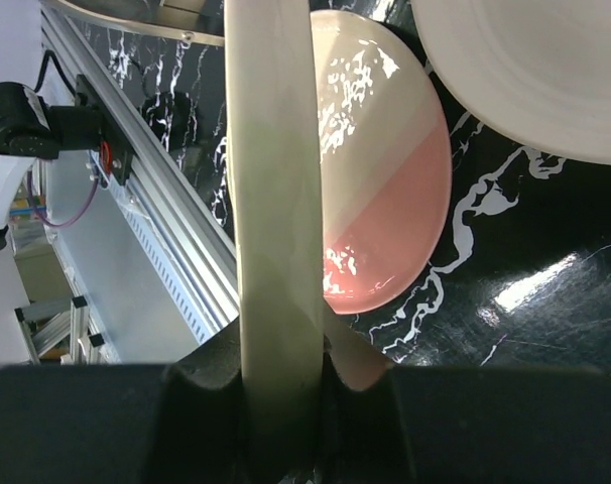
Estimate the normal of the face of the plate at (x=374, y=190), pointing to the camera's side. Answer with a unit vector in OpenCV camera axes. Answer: [-0.73, 0.19, -0.65]
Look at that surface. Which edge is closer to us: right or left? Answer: Right.
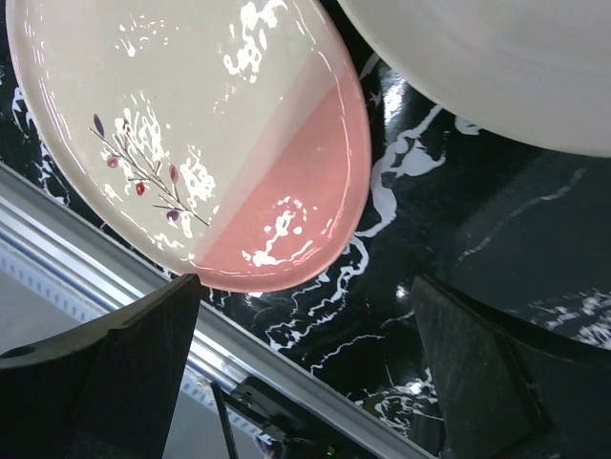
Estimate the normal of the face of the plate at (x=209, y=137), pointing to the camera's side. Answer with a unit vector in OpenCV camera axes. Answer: [-0.37, 0.55, -0.75]
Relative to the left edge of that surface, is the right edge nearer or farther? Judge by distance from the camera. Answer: Nearer.
